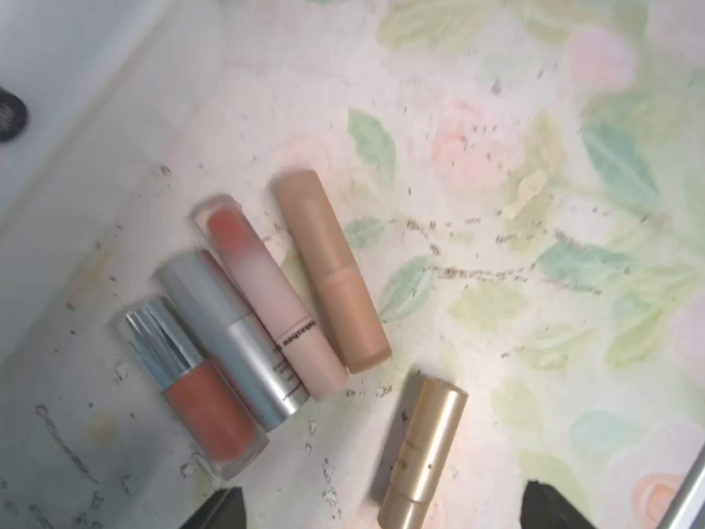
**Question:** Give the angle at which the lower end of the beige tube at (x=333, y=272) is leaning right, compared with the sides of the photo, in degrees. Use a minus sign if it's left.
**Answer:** 23

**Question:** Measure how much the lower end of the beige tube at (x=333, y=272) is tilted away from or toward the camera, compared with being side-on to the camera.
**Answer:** 8 degrees toward

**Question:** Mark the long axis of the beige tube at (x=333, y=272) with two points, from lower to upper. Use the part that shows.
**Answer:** (x=373, y=366) and (x=291, y=175)

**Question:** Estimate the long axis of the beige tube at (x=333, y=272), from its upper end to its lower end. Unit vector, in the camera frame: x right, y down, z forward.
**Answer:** [0.41, 0.90, -0.13]

